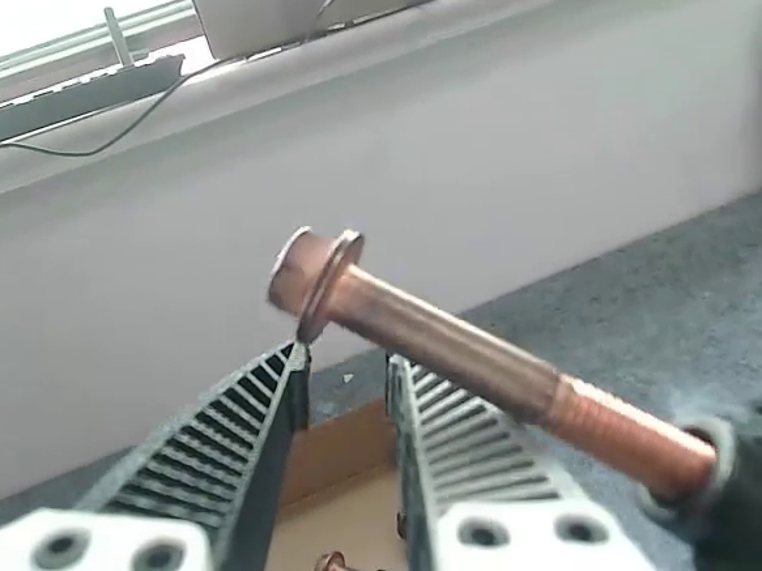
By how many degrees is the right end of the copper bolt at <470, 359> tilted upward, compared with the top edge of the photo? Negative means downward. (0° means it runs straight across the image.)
-28
